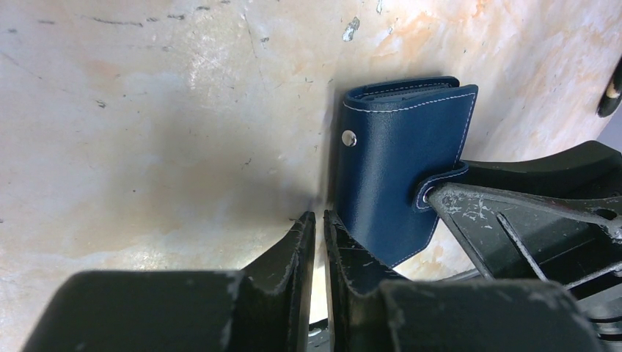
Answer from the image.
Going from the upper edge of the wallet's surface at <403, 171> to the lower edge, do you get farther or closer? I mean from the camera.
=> farther
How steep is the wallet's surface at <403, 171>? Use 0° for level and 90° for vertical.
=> 5 degrees
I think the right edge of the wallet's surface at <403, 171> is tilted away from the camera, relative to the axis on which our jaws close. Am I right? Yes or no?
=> yes
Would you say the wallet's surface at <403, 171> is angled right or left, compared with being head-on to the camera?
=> right
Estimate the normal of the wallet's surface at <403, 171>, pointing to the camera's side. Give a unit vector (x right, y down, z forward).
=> [0.52, 0.46, -0.72]
